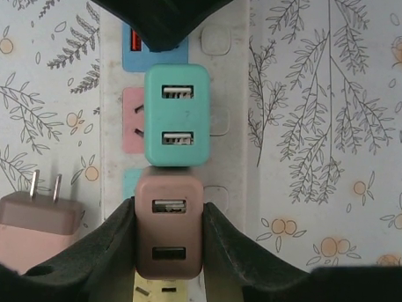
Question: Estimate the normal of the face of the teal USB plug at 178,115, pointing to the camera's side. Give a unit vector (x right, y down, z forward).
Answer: (0.15, -0.01, -0.99)

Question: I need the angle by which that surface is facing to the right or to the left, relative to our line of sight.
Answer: Right by 5°.

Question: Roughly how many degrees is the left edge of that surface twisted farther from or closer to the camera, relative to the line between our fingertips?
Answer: Closer by 4°.

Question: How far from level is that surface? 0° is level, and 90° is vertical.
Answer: 2°.

